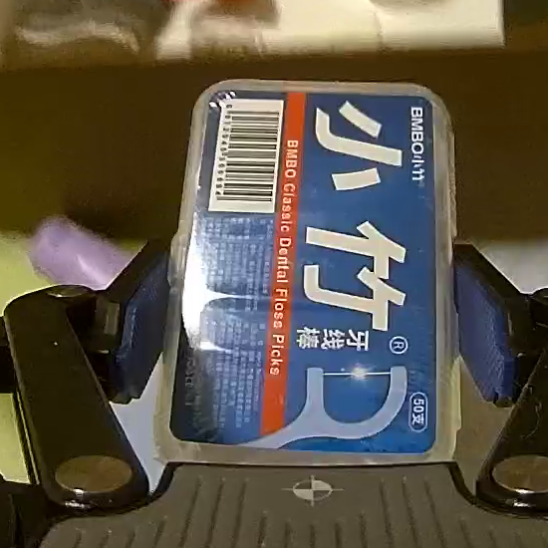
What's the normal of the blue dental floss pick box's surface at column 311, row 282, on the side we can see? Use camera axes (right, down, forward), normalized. x=-0.09, y=-0.33, z=-0.94
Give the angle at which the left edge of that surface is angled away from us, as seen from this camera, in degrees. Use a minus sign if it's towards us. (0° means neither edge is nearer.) 3
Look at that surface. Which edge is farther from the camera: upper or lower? Upper.
